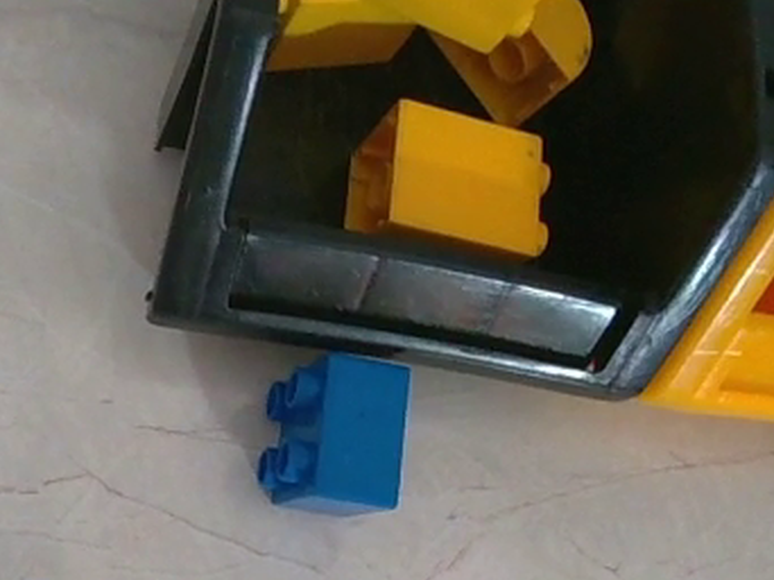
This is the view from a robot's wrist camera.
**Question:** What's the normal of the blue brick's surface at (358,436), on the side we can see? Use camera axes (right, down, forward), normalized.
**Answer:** (0.36, -0.27, -0.89)

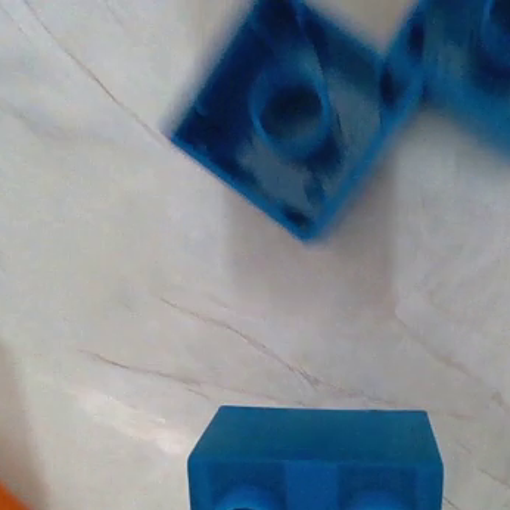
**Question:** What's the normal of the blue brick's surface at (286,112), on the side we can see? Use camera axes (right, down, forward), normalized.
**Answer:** (-0.22, -0.04, -0.97)

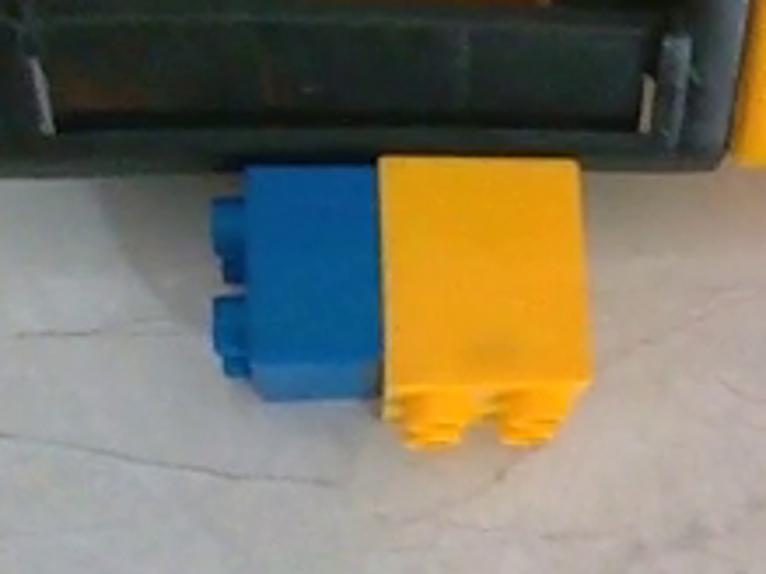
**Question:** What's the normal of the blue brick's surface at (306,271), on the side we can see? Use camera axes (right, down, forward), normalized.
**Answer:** (0.00, -0.25, -0.97)

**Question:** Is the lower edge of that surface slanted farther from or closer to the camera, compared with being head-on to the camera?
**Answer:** Closer to the camera.

